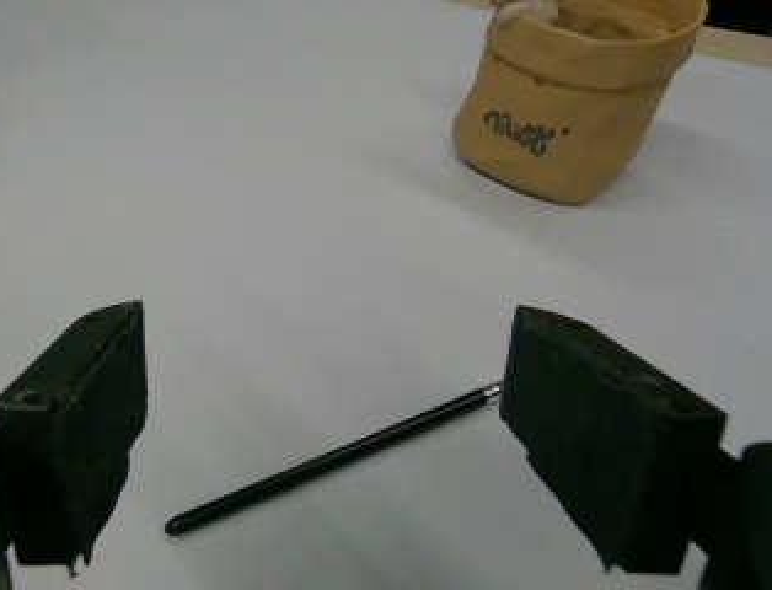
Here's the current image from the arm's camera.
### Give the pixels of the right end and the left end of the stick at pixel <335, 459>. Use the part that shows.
<503, 388> and <165, 531>

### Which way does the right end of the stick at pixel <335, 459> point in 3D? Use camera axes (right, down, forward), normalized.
(0.88, -0.34, 0.34)

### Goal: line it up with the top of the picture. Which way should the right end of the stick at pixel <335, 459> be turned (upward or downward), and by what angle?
turn it 23° down

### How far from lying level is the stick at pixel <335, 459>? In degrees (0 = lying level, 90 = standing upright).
0°

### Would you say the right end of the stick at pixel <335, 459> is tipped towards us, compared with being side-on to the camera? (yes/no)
no

